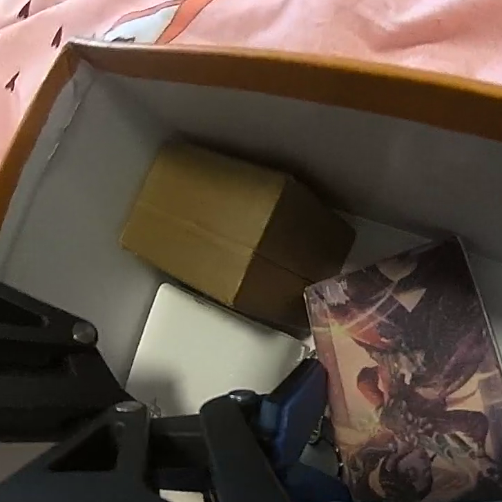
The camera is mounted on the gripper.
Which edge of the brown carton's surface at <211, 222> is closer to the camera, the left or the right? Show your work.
Normal (right, down, forward): x=-0.51, y=-0.23, z=-0.83
Result: the right edge
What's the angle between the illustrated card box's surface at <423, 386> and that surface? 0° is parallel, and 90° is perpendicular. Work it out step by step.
Normal (right, down, forward): x=-0.52, y=-0.34, z=-0.79
Other normal: x=-0.51, y=-0.23, z=-0.83
Result: 7 degrees
